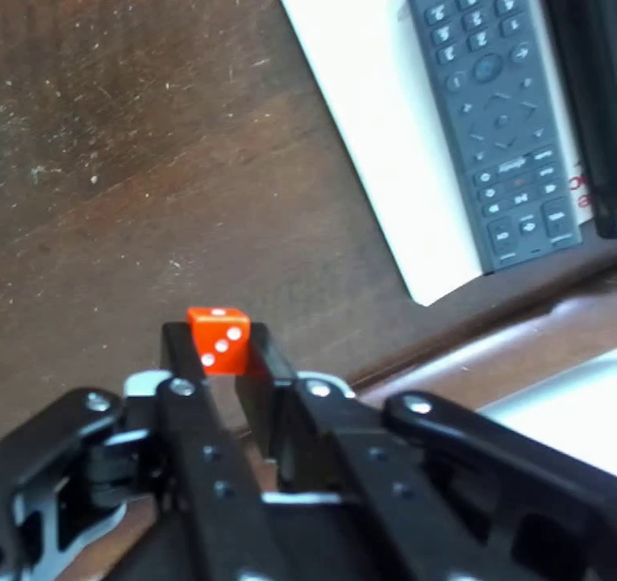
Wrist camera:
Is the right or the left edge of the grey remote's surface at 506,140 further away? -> right
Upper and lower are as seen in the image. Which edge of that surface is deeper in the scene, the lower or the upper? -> lower
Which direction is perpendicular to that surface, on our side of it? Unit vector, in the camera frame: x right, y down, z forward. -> [0.13, 0.47, -0.88]
